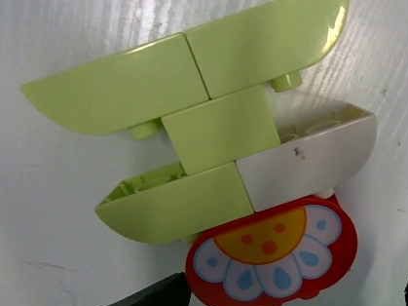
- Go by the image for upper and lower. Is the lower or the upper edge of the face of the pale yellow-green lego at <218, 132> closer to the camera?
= upper
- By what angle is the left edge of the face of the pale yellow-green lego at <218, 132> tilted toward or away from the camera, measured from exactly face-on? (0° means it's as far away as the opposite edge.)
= 3° away
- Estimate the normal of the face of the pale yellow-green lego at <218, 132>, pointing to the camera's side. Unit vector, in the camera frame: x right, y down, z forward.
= [-0.09, 0.21, -0.97]
